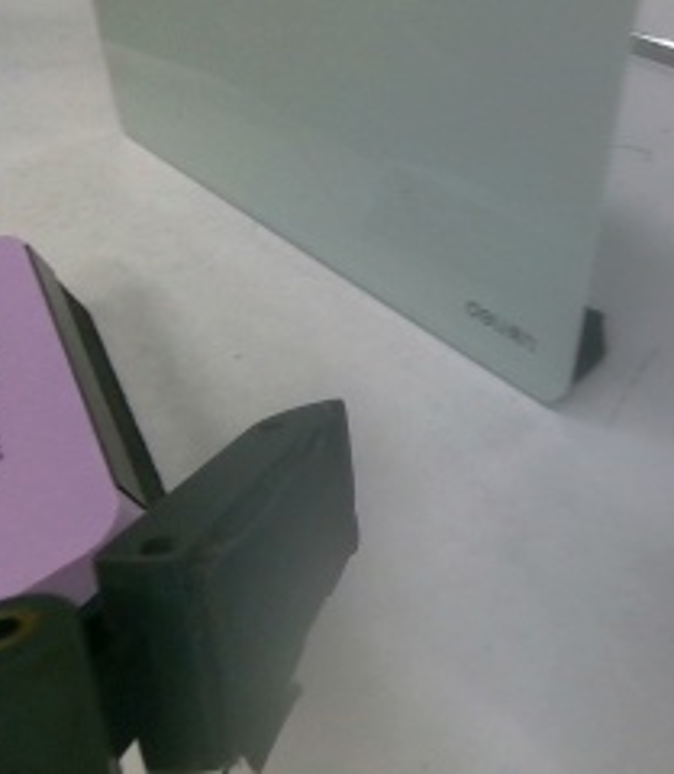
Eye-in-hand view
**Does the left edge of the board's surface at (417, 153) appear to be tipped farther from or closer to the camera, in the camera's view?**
farther from the camera

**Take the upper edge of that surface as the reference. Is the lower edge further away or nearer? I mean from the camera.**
further away

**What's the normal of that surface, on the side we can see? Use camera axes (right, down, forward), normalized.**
[-0.81, 0.39, -0.44]

